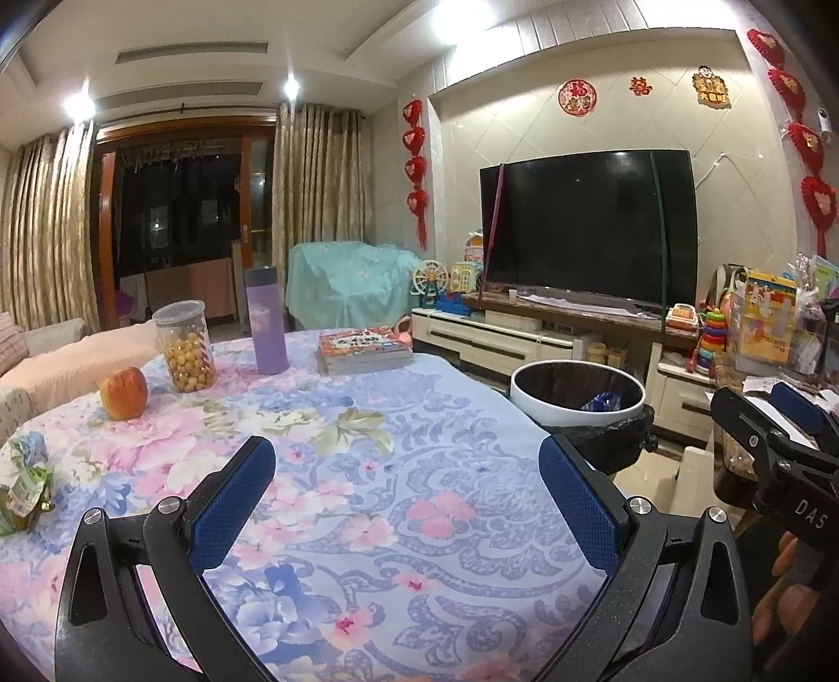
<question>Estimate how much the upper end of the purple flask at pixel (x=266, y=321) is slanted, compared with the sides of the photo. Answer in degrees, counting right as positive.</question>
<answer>-7</answer>
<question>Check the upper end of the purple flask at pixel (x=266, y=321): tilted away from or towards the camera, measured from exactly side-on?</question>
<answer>towards the camera</answer>
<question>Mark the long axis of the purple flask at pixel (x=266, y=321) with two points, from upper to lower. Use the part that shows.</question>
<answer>(x=261, y=267) and (x=274, y=374)</answer>
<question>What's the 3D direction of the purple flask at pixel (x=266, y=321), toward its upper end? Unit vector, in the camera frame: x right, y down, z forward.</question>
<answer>x=-0.03, y=-0.97, z=-0.26</answer>
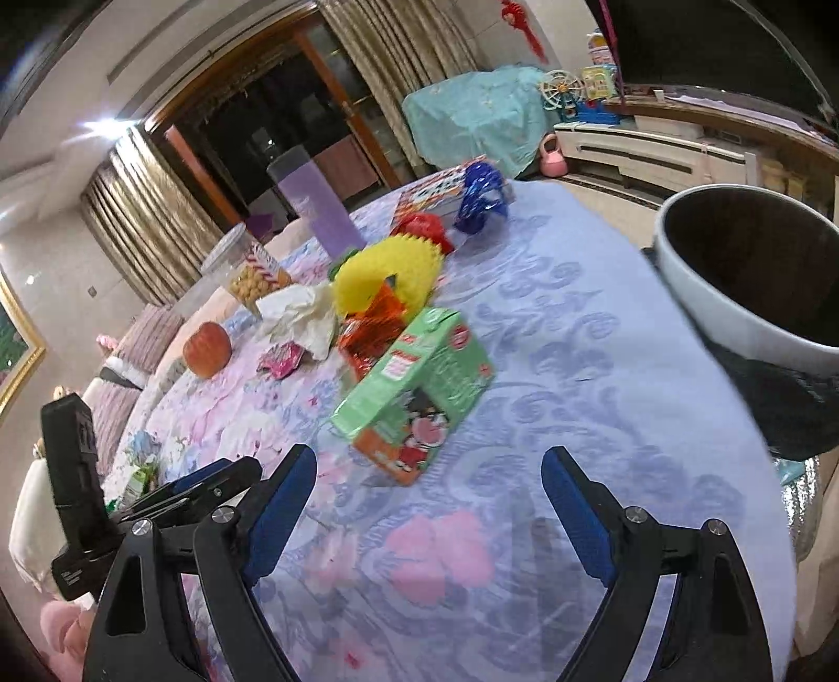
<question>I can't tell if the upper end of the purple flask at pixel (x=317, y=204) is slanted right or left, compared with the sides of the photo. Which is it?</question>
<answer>left</answer>
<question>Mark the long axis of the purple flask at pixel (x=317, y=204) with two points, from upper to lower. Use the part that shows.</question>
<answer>(x=283, y=153) and (x=352, y=255)</answer>
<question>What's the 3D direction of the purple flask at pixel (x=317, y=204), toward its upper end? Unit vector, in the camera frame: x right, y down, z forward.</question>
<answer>x=-0.45, y=-0.69, z=-0.56</answer>
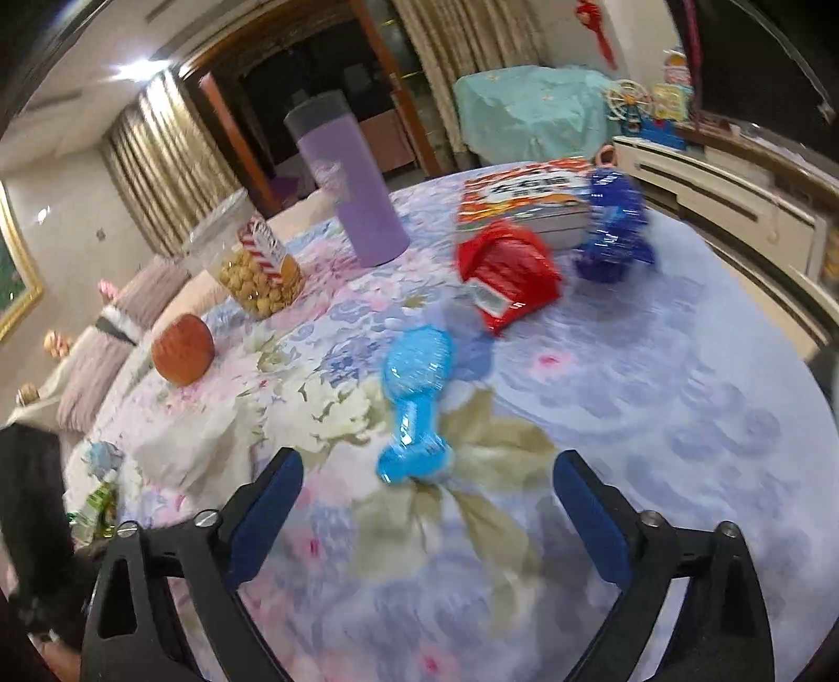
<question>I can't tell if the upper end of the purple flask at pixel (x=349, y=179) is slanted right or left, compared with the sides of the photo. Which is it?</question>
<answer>left</answer>
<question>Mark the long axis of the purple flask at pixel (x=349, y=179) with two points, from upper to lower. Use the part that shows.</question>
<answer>(x=311, y=98) and (x=387, y=262)</answer>
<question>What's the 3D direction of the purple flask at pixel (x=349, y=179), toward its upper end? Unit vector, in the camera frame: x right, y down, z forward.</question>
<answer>x=-0.34, y=-0.73, z=-0.59</answer>
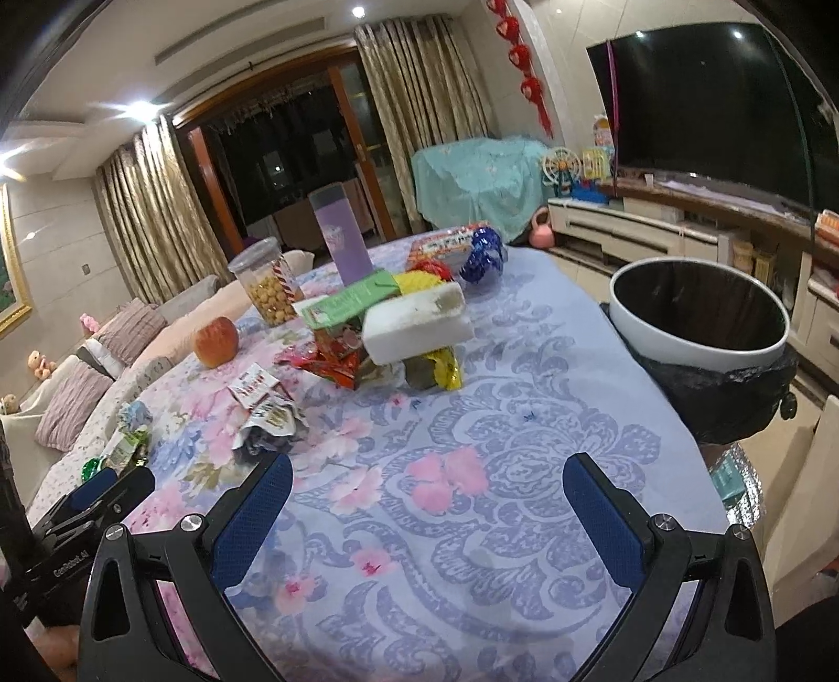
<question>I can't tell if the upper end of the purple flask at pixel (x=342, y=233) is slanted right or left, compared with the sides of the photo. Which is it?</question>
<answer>left</answer>
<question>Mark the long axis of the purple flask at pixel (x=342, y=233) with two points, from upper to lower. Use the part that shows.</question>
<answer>(x=323, y=187) and (x=361, y=279)</answer>
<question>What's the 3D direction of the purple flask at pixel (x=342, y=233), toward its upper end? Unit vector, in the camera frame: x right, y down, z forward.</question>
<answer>x=-0.32, y=-0.82, z=-0.47</answer>
